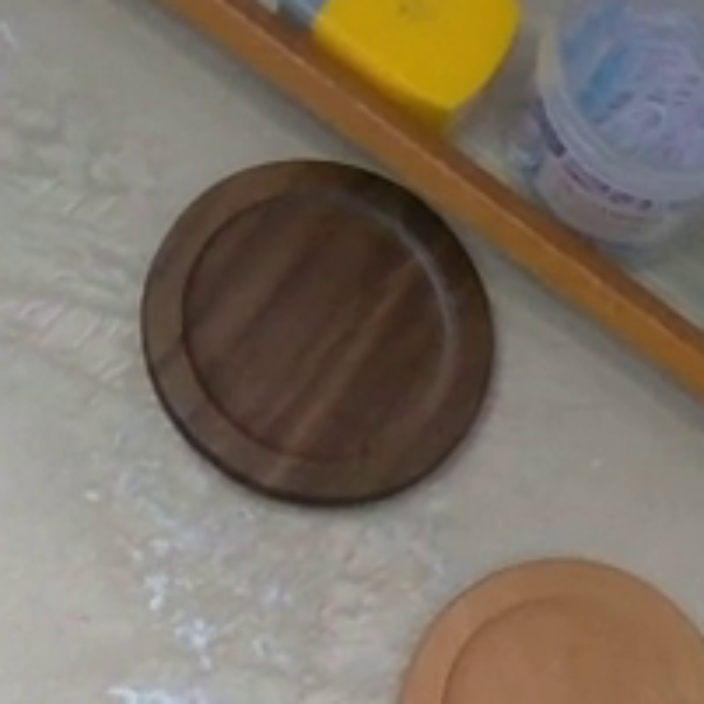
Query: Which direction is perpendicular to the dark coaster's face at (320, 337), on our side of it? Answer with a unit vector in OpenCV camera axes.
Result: [0.14, -0.39, -0.91]
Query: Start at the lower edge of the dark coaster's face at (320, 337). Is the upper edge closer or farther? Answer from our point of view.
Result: Farther.
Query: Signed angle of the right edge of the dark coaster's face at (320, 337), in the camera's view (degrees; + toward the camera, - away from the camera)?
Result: -8
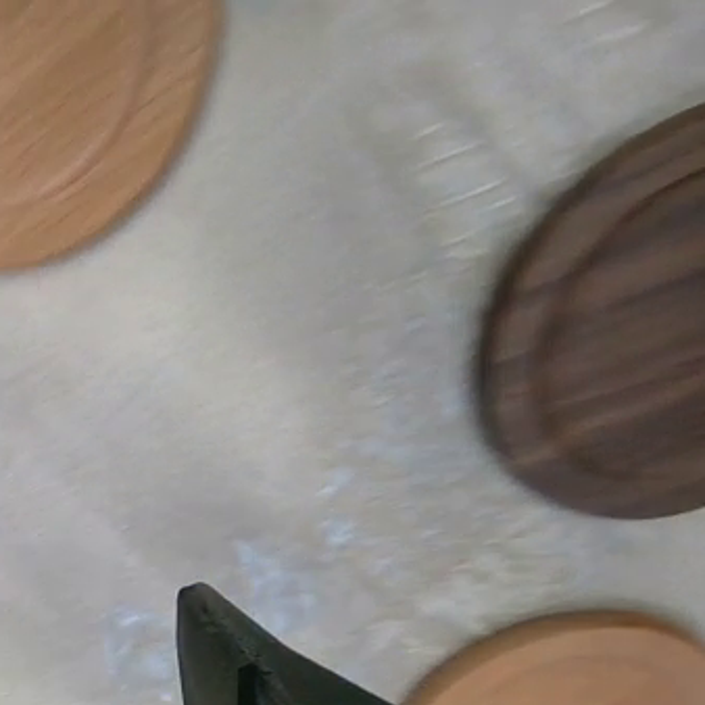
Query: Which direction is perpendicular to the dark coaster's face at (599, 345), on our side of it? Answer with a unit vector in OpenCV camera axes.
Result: [0.33, 0.34, -0.88]
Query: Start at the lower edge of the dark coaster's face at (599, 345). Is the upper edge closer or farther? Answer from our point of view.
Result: Closer.
